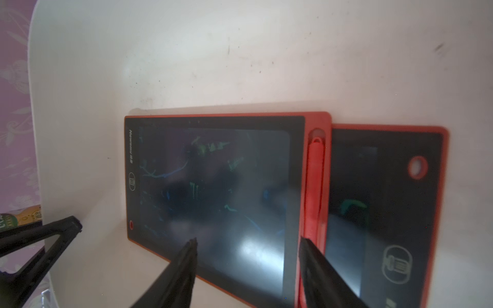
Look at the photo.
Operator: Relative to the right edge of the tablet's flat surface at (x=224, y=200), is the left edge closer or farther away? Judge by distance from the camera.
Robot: Farther away.
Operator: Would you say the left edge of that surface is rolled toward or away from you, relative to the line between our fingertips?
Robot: Away.
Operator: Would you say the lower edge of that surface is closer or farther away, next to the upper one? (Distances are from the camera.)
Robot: Farther away.
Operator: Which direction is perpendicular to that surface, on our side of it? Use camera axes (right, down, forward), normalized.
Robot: x=-0.45, y=0.10, z=-0.88
